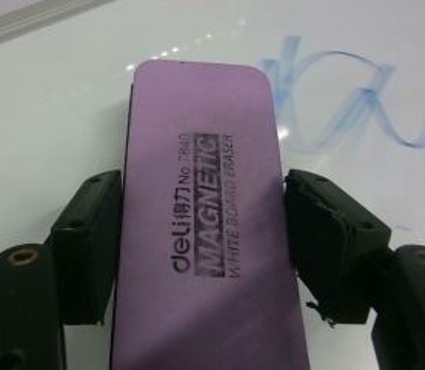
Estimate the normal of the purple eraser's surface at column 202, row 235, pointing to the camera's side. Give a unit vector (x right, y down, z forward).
x=0.16, y=-0.41, z=-0.90

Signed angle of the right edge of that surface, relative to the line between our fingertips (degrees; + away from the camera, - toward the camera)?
3

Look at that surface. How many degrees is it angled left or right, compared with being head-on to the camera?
right by 8 degrees

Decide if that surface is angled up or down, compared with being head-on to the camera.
up

